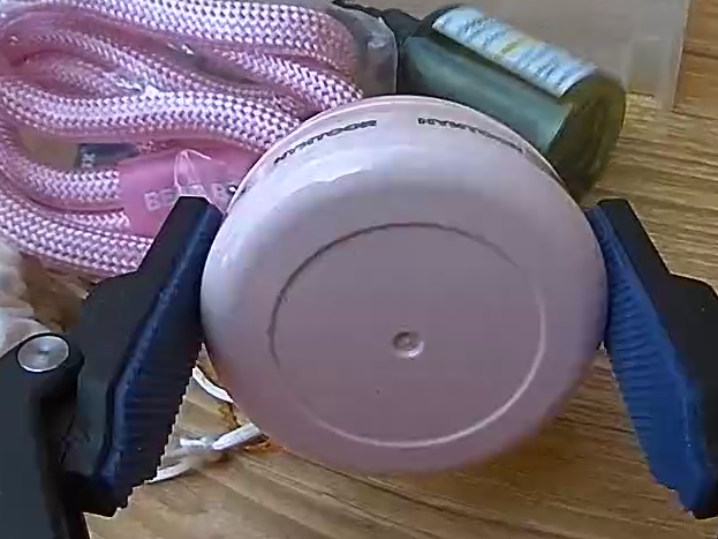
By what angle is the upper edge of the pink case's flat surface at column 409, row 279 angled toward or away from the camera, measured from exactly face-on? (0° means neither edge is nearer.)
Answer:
27° toward.
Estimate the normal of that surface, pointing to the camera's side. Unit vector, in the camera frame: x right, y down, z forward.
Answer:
(0.01, 0.44, -0.90)
